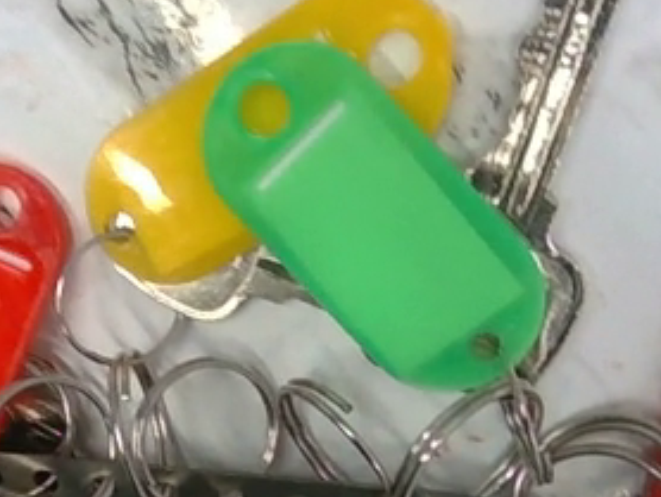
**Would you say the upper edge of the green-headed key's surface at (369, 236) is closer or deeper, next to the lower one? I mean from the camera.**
Closer

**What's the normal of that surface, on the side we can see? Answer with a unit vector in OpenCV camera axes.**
x=-0.13, y=0.22, z=-0.97

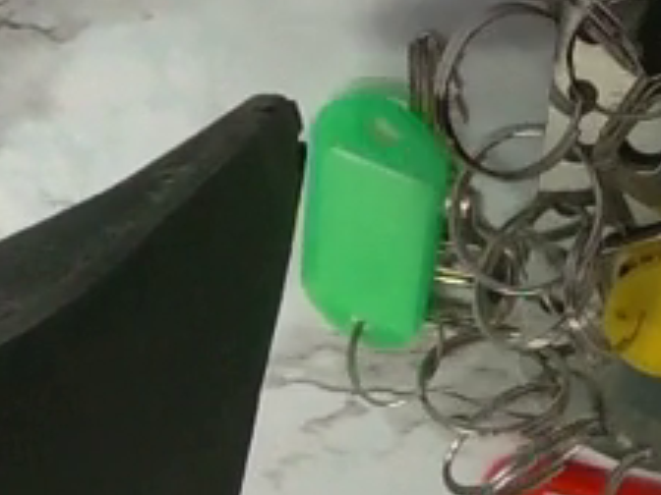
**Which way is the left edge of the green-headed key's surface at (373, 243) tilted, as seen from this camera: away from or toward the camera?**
Away from the camera

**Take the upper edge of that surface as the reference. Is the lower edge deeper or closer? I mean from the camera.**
Deeper

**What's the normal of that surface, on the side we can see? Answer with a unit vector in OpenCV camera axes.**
x=-0.38, y=0.61, z=-0.69

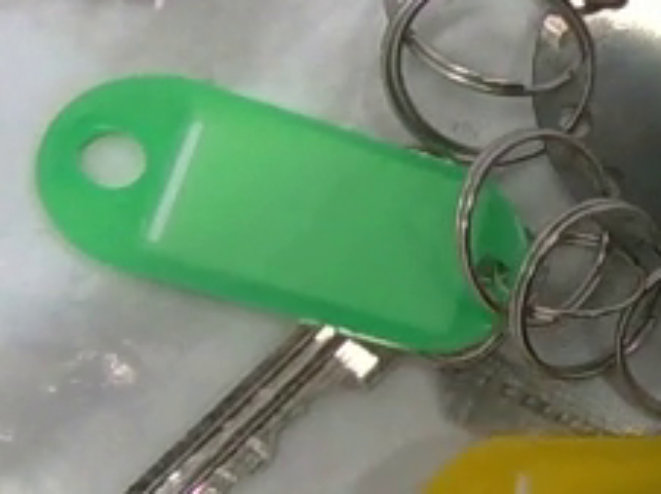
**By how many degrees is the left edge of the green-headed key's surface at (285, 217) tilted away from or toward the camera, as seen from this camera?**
Away from the camera by 4°

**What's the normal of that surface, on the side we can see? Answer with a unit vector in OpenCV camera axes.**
x=-0.04, y=-0.16, z=-0.99

